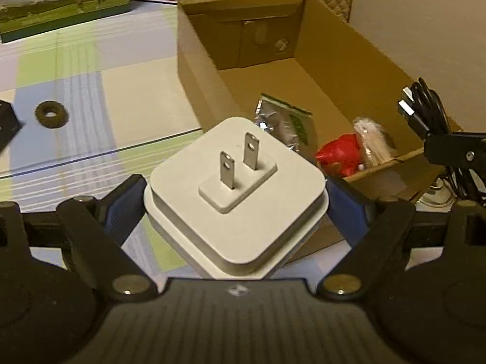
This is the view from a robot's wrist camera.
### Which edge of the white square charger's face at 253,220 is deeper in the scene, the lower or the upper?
the upper edge

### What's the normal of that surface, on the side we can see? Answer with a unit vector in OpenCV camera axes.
x=0.08, y=-0.58, z=-0.81

